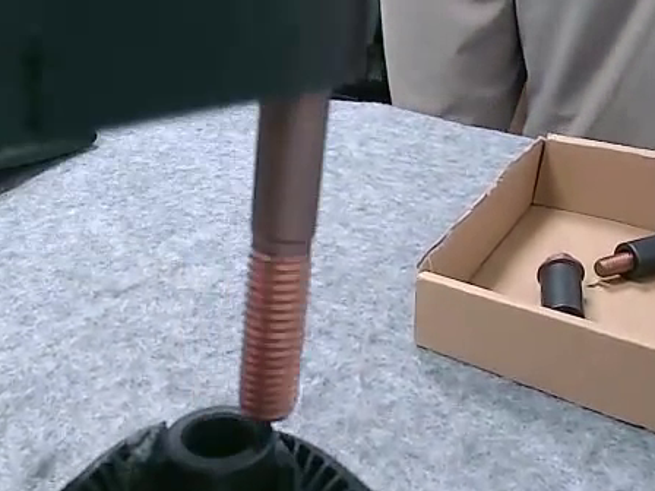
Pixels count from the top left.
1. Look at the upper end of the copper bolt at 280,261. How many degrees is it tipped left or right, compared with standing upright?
14 degrees right
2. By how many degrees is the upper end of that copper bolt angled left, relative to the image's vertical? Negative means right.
-5
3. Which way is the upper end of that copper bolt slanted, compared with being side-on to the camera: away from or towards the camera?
Towards
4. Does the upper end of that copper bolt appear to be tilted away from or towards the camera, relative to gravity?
Away
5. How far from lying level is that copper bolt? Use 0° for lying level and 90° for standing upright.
68 degrees
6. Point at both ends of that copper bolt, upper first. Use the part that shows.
296,91 and 266,420
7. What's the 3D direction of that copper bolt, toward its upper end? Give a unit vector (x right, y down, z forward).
x=0.11, y=-0.96, z=-0.25
